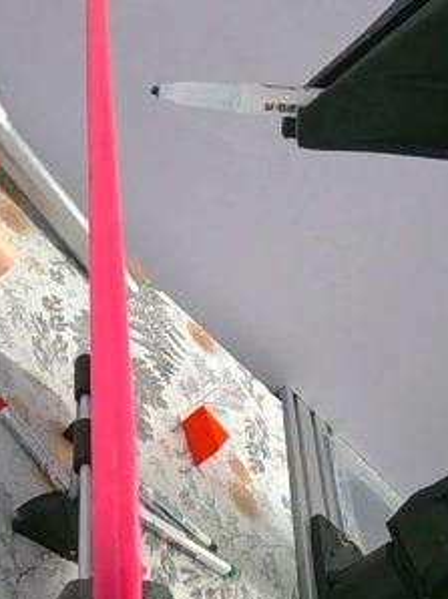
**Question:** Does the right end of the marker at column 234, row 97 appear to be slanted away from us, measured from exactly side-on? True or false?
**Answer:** True.

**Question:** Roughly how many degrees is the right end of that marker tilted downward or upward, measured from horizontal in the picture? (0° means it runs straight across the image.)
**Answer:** Down by 4 deg.

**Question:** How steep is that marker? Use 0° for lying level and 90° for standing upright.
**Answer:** 38 deg.

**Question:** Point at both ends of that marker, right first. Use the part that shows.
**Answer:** column 318, row 104 and column 151, row 92

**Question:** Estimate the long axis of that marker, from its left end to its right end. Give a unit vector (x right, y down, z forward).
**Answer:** x=0.98, y=0.06, z=0.19

